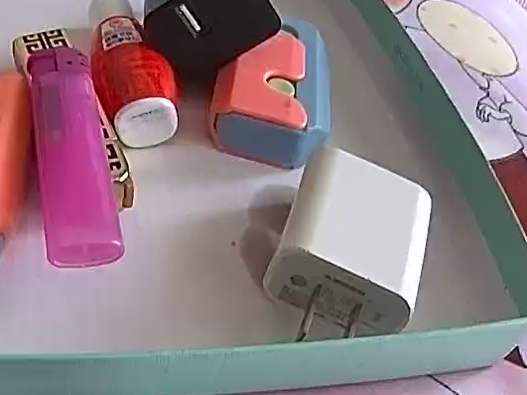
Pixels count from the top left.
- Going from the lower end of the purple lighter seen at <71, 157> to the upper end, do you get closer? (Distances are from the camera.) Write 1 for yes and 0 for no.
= 0
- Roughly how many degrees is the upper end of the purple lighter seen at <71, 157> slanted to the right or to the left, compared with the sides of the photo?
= 7° left.
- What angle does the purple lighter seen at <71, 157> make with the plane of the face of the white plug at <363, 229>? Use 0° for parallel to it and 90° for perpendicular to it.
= 0°.
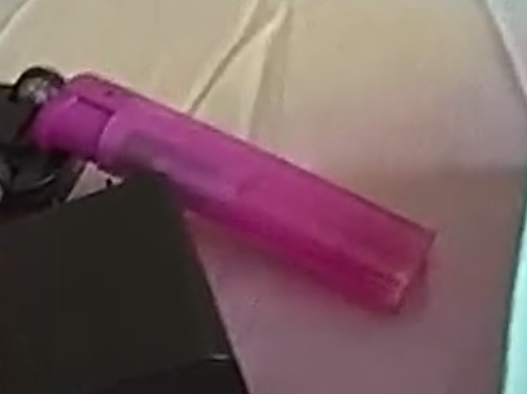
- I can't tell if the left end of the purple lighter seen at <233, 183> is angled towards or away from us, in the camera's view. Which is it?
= Away.
